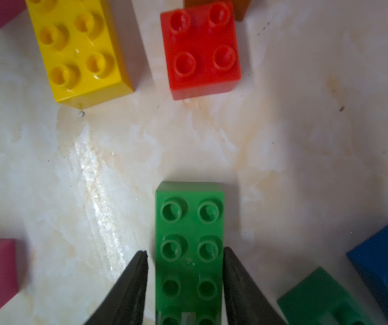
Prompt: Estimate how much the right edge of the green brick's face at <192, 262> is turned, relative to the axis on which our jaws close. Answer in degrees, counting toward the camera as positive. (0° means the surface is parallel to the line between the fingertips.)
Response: -2

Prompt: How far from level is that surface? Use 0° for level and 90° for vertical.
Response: 2°

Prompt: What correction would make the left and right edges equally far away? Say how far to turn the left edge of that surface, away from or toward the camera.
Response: Turn it away from the camera by 4°

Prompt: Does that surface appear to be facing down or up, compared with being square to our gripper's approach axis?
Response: Up

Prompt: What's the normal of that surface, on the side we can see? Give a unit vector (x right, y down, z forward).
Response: [0.07, 0.06, -1.00]

